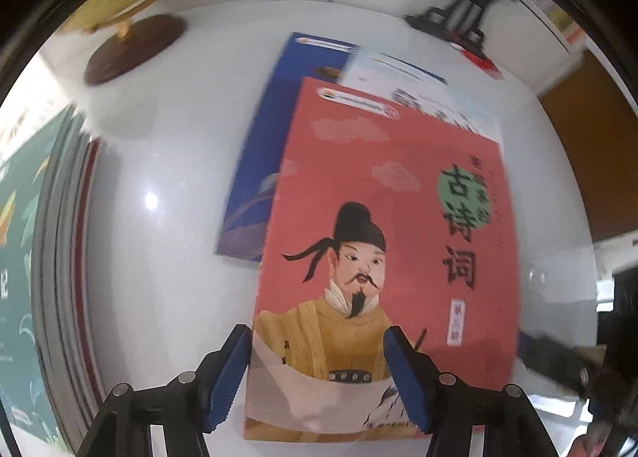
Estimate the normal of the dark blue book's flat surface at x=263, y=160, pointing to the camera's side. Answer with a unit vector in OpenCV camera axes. x=0.17, y=-0.29, z=-0.94
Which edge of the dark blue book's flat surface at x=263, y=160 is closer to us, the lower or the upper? Lower.
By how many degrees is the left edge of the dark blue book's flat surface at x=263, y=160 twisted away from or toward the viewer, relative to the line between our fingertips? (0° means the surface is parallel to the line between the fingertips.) 8° toward.
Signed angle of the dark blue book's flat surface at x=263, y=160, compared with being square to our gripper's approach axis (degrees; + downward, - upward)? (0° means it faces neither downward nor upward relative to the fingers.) -24
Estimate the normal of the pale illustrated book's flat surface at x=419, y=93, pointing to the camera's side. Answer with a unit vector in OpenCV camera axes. x=0.19, y=-0.30, z=-0.94
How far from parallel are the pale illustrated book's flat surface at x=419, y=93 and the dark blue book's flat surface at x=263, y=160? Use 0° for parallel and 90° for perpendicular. 1°.
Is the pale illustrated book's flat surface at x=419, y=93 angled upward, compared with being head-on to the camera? Yes.
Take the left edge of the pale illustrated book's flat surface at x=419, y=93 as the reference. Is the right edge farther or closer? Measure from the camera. Farther.
